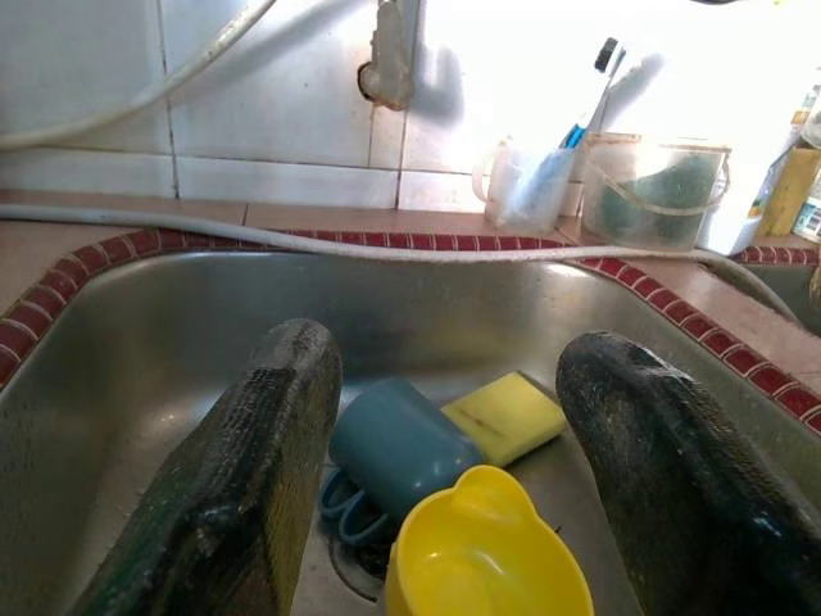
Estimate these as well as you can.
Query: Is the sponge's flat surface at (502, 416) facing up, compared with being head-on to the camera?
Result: yes
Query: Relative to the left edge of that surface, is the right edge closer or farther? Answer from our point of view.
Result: farther
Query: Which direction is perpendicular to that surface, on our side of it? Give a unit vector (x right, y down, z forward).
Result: (0.08, -0.81, -0.58)
